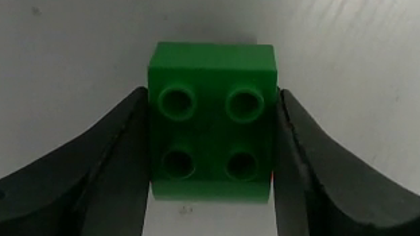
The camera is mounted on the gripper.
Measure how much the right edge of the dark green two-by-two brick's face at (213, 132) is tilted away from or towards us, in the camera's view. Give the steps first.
Normal (right, down, forward): x=-0.07, y=0.39, z=-0.92
Result: towards us by 4°
